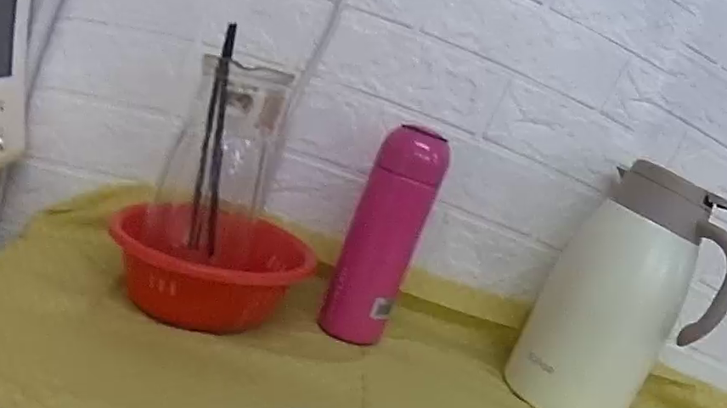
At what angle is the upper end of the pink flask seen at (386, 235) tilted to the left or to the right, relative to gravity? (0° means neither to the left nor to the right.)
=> To the left by 2°
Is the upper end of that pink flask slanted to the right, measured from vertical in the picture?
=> Yep
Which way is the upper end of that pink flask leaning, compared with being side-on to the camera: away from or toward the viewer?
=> Toward the viewer
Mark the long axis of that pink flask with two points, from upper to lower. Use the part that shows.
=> (428, 130) and (348, 342)
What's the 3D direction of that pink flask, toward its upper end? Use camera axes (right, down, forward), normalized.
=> [0.32, -0.93, -0.14]
